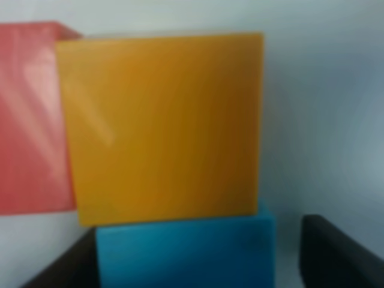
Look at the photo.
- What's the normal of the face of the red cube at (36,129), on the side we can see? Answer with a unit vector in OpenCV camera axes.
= (0.10, 0.13, -0.99)
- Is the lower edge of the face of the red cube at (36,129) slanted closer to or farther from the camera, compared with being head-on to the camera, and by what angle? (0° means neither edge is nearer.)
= 6° farther from the camera
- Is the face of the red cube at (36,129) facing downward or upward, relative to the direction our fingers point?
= upward
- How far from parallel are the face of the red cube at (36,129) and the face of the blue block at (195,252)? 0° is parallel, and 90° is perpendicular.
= 3°
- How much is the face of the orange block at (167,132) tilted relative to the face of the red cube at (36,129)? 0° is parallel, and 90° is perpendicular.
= 3°
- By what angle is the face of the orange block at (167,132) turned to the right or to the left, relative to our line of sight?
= 0°
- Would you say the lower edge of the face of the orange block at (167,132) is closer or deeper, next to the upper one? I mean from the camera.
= deeper
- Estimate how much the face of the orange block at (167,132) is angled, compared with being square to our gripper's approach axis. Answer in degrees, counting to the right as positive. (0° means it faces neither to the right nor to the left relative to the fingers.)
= 3
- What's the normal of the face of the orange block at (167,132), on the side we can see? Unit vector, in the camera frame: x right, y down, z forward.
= (0.07, 0.17, -0.98)
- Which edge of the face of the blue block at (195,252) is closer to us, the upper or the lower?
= the upper edge
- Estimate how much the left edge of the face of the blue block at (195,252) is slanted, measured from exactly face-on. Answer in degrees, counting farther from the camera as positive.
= -4
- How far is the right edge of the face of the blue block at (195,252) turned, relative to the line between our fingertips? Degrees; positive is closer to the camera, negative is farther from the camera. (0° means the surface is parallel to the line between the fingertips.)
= -3
